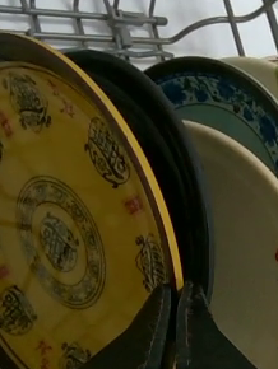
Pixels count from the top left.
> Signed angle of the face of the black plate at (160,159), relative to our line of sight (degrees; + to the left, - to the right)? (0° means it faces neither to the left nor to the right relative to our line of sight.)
28
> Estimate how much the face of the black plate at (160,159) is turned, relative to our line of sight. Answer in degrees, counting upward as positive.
6
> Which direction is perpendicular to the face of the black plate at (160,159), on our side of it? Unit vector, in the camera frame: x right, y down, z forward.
(-0.51, -0.04, -0.86)
